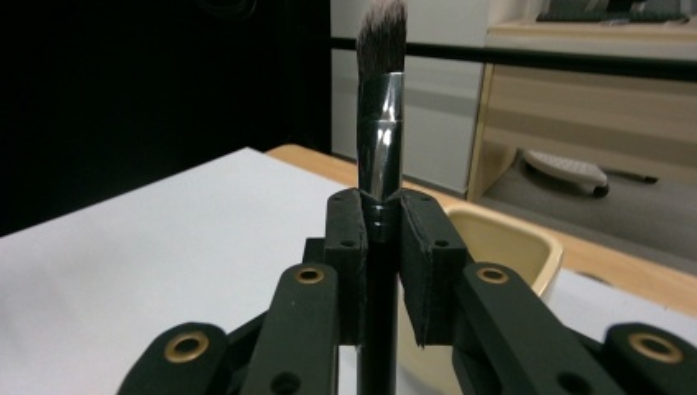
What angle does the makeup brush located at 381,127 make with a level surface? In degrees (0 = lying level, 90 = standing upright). 63°
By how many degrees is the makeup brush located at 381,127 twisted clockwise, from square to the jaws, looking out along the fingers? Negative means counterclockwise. 1
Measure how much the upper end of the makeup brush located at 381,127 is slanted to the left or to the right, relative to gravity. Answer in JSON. {"direction": "left", "degrees": 1}
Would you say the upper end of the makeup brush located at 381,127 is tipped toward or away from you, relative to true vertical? away
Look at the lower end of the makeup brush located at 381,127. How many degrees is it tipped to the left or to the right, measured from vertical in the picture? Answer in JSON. {"direction": "left", "degrees": 1}
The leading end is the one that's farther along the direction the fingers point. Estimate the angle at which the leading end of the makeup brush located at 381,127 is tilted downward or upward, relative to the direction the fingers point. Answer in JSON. {"direction": "up", "degrees": 75}
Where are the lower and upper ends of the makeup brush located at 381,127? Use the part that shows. 378,241 and 384,0
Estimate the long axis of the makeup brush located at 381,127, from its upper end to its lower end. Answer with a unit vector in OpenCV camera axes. (-0.02, 1.00, 0.05)
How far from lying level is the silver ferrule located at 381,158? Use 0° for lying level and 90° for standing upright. 66°
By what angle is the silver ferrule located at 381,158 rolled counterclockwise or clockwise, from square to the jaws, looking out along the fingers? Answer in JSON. {"direction": "none", "degrees": 0}
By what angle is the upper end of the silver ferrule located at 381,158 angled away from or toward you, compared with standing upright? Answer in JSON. {"direction": "away", "degrees": 24}
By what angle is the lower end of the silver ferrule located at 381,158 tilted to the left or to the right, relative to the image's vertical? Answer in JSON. {"direction": "left", "degrees": 1}
